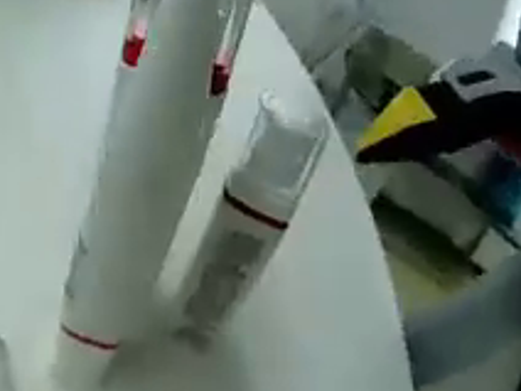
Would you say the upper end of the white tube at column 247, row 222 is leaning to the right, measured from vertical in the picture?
yes
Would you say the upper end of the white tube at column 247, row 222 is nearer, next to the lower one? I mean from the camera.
yes
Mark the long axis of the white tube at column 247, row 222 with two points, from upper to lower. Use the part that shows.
column 303, row 104 and column 183, row 338
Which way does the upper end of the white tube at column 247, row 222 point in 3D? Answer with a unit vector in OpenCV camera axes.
[0.45, -0.81, -0.38]
